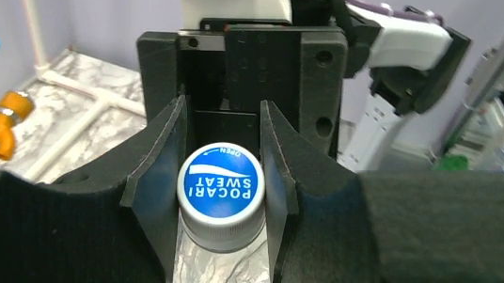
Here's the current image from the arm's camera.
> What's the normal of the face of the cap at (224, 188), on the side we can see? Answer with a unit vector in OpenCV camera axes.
x=0.03, y=-0.47, z=-0.88
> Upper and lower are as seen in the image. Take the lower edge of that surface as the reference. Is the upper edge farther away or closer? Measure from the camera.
farther away
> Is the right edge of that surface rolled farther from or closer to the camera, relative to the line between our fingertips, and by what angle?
0°
